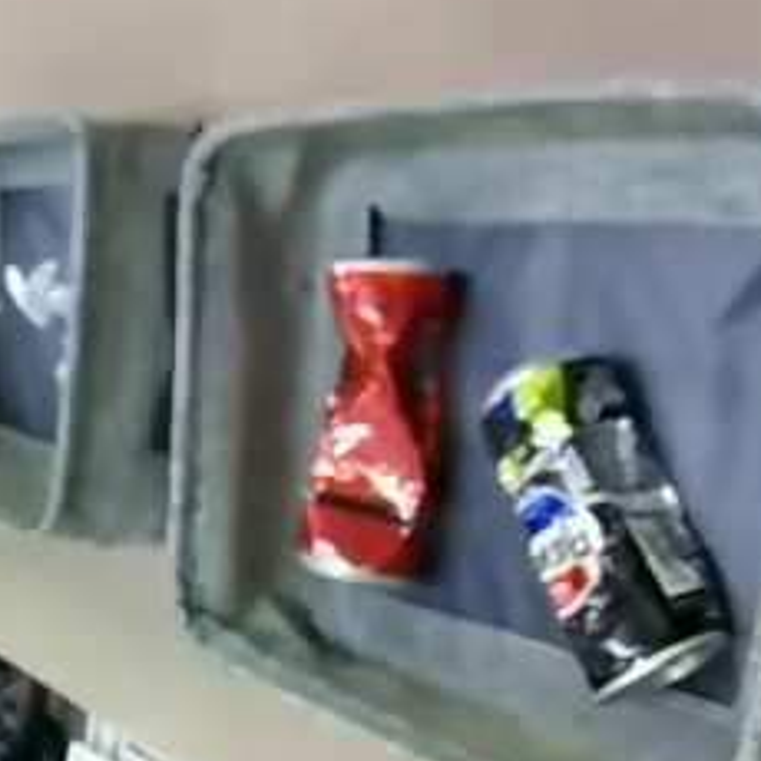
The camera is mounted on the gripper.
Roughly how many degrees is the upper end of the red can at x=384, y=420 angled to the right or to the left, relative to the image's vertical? To the right by 6°
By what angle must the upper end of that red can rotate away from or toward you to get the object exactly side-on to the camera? Turn it away from me by 5°
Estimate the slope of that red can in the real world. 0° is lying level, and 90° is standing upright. 0°
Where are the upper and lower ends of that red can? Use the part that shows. x=397, y=259 and x=365, y=581
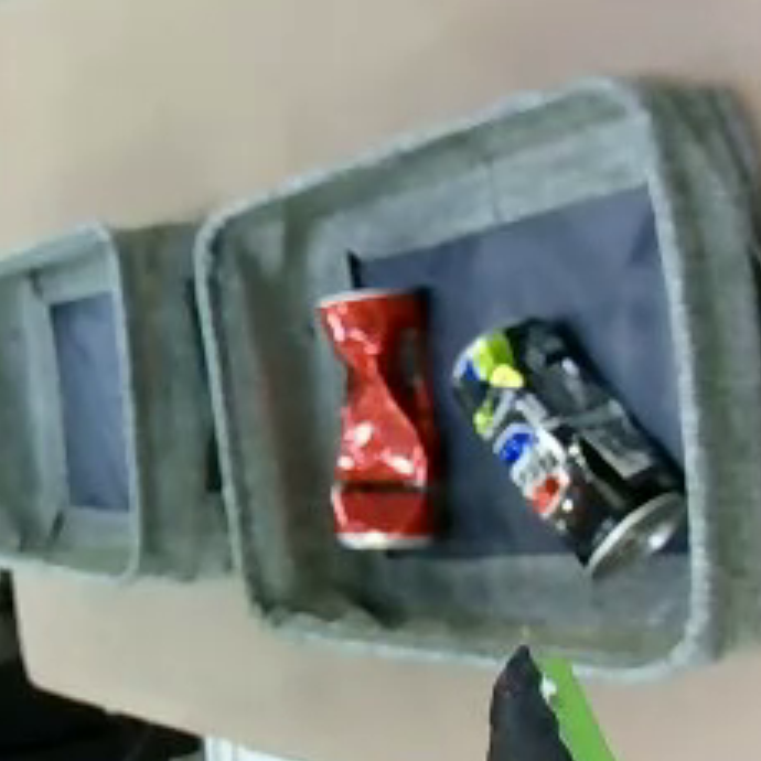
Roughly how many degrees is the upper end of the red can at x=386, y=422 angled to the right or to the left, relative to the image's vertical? To the right by 1°
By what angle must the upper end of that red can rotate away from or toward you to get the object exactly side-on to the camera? Turn it away from me by 1°
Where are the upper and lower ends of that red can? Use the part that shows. x=387, y=293 and x=382, y=550
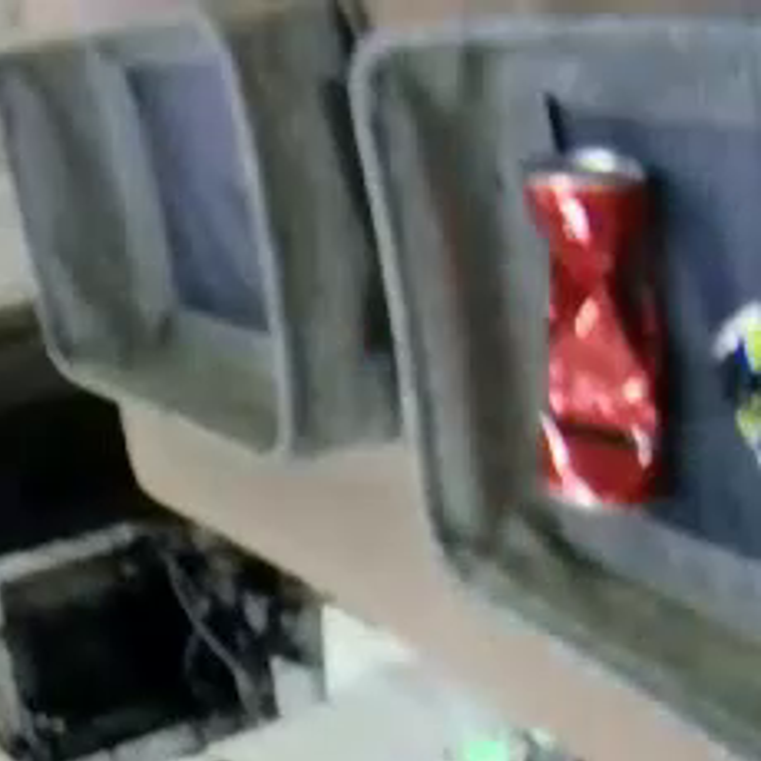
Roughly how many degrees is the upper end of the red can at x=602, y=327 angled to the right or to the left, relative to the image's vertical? To the left by 2°
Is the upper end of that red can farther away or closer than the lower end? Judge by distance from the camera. Closer
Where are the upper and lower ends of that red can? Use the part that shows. x=589, y=148 and x=600, y=508
